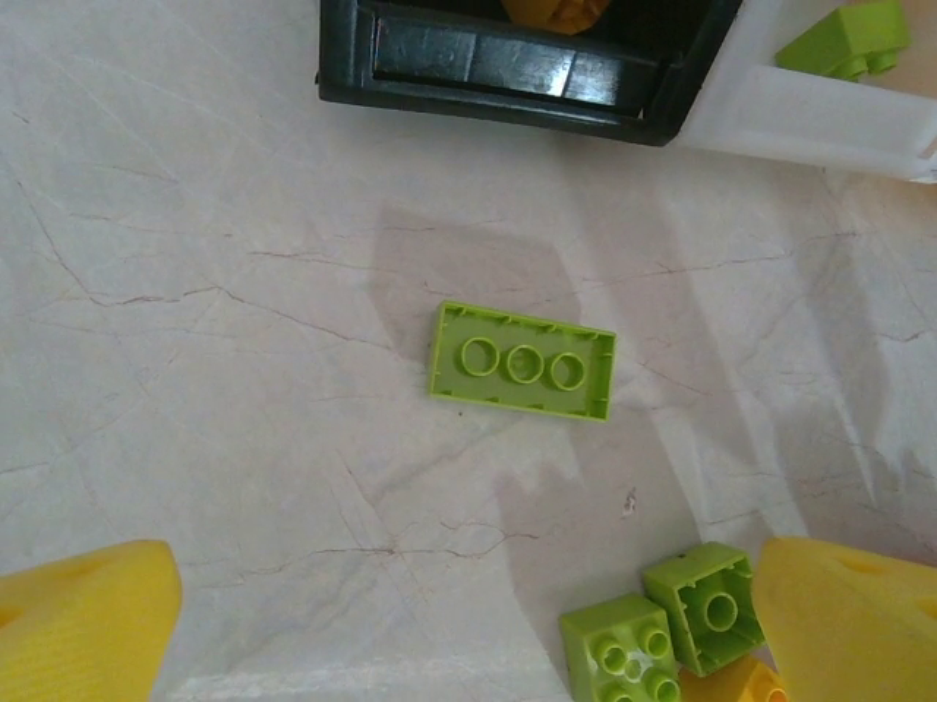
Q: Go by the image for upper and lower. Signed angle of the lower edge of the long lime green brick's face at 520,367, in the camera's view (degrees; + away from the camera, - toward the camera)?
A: -3
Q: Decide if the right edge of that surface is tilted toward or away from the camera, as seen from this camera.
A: Away
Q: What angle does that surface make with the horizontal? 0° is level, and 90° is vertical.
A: 1 degree
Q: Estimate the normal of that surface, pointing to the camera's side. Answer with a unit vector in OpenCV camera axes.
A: x=0.25, y=-0.08, z=-0.96
